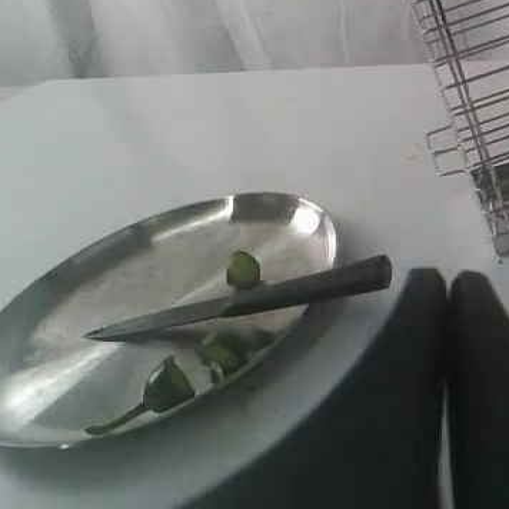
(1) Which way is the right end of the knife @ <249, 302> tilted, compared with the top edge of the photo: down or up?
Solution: Up.
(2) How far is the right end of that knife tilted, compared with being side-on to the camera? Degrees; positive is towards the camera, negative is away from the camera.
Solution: 35
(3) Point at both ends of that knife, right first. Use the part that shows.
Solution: <392, 271> and <86, 337>
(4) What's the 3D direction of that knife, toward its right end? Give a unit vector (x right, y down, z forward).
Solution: [0.82, -0.18, -0.54]
